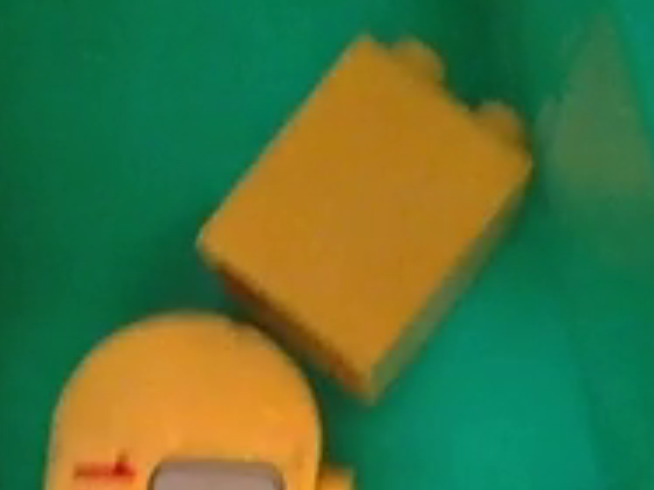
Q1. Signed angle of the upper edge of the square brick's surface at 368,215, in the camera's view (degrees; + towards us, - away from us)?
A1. -16

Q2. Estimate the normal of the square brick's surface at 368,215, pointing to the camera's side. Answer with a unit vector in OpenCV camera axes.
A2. [-0.05, -0.26, -0.97]

